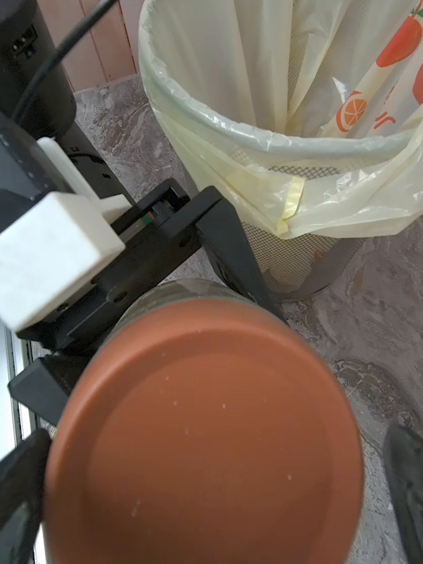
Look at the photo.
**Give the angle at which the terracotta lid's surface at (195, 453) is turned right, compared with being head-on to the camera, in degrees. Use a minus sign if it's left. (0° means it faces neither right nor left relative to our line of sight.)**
3

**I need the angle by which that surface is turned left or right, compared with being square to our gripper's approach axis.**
8 degrees right

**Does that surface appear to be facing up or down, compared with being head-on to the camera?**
down

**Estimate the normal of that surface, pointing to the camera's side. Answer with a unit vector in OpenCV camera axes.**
(0.08, 0.18, -0.98)

